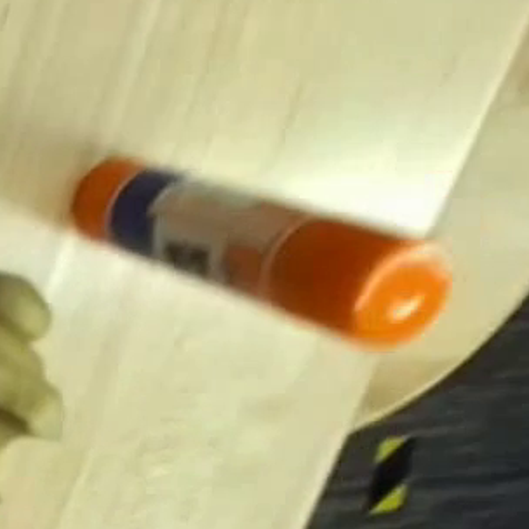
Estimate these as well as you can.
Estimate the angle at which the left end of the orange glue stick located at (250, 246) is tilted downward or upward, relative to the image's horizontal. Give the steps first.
Ends: left (79, 185); right (438, 313)
Result: 20 degrees upward
